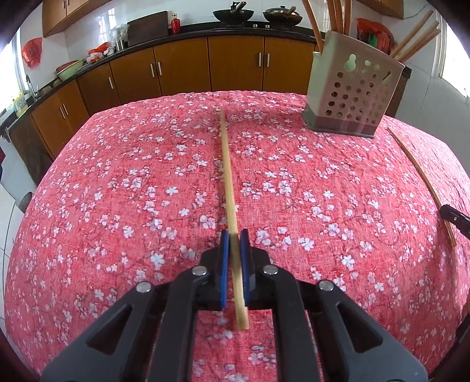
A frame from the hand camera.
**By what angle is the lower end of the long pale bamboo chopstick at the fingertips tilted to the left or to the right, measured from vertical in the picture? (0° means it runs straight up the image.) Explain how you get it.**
Ends: lower (242, 330); upper (222, 108)
Result: to the right by 5°

